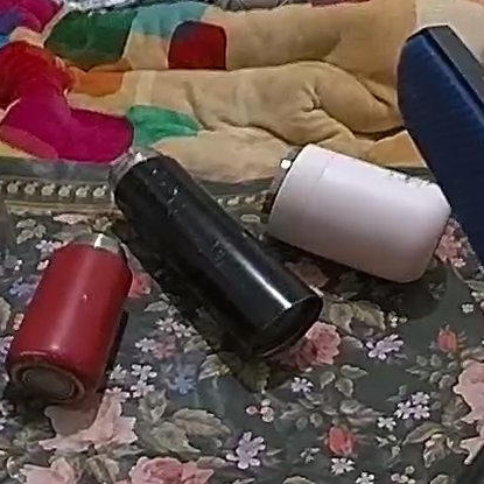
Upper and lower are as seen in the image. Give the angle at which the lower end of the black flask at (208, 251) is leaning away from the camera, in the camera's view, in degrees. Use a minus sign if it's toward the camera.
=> -33
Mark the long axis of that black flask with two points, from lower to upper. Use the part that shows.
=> (297, 340) and (123, 158)
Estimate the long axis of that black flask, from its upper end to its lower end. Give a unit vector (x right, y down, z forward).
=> (0.60, 0.62, -0.51)
